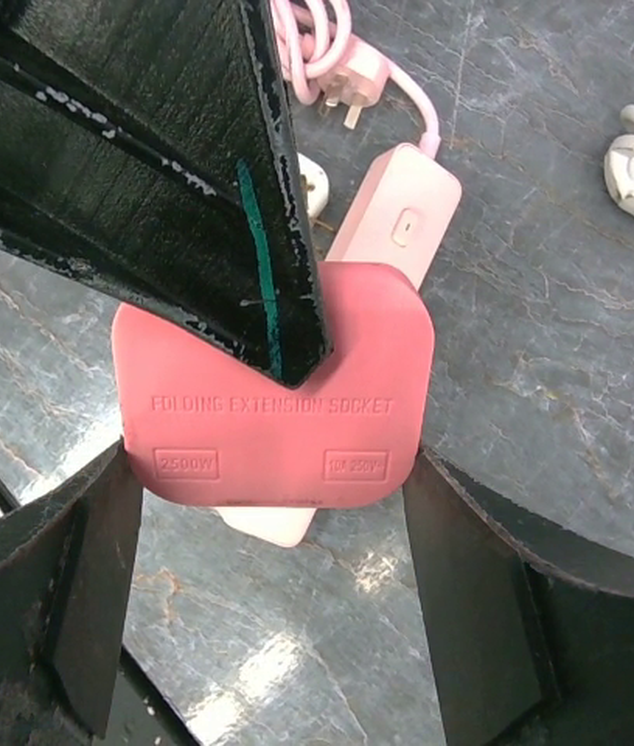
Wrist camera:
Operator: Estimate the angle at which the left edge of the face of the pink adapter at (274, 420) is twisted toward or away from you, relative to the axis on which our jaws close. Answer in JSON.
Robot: {"direction": "toward", "degrees": 1}
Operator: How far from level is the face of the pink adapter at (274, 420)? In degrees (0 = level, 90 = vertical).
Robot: 33 degrees
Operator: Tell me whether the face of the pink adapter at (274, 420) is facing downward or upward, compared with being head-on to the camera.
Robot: down
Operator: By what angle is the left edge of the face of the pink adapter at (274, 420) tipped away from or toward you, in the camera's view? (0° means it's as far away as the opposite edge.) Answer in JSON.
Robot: {"direction": "none", "degrees": 0}
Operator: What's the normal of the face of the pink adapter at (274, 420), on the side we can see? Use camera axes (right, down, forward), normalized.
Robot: (0.07, 0.42, -0.91)
